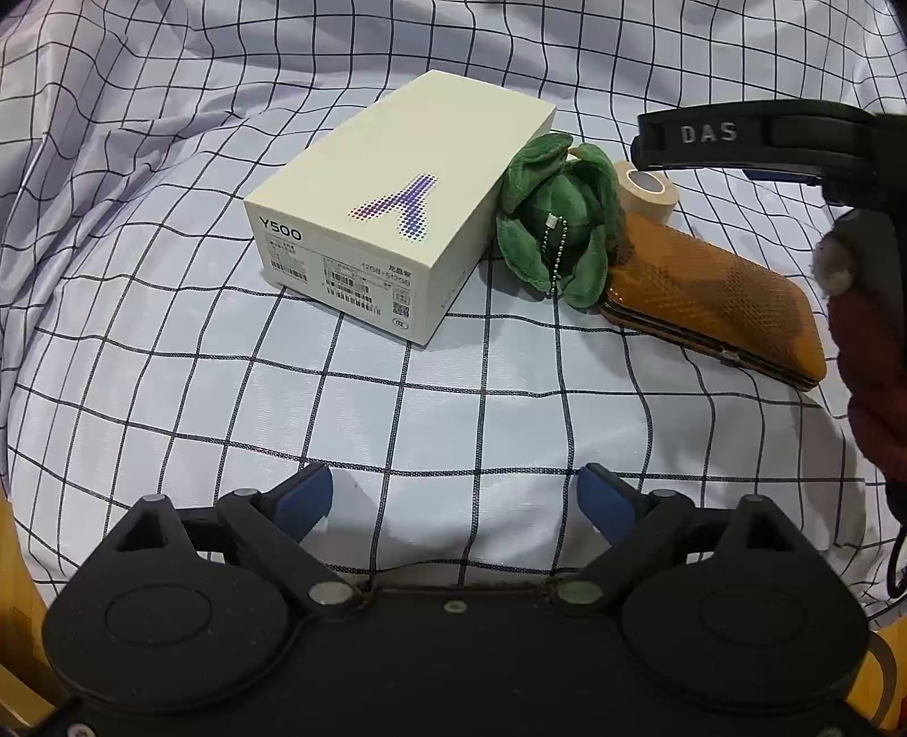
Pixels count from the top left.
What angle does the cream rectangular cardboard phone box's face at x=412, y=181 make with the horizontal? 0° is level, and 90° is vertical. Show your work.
Normal (right, down, forward): x=0.10, y=-0.48, z=-0.87
Up: x=0.01, y=-0.45, z=-0.89
Result: 6 degrees
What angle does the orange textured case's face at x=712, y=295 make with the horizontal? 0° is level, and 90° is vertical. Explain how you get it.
Normal (right, down, forward): x=0.03, y=-0.50, z=-0.87
Up: x=0.01, y=-0.45, z=-0.89
Result: 3 degrees
